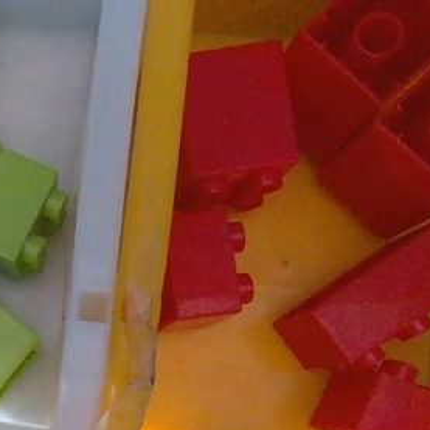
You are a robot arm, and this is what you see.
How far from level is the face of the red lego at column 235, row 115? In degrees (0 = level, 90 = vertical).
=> 3 degrees
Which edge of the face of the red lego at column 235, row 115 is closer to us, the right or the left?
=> the left edge
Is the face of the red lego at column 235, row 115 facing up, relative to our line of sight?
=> yes
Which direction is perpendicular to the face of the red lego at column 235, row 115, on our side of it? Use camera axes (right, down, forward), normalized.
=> x=0.26, y=-0.28, z=-0.92
